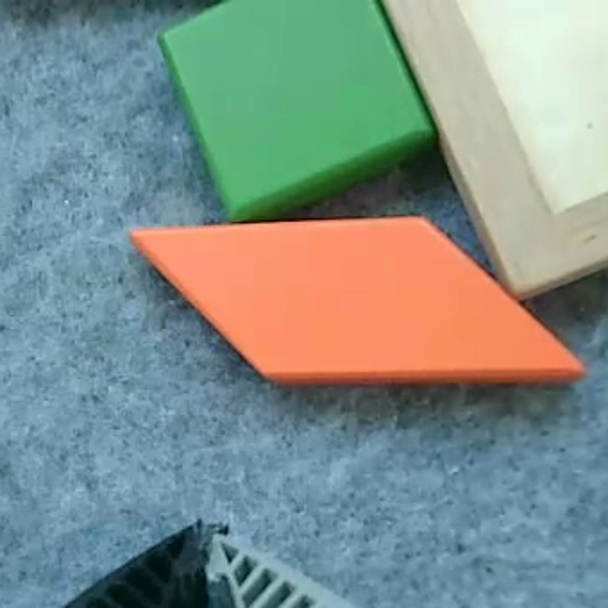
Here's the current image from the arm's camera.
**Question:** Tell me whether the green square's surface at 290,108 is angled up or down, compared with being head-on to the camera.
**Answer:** Up.

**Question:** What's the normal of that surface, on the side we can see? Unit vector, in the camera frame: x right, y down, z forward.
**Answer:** (-0.17, -0.16, -0.97)

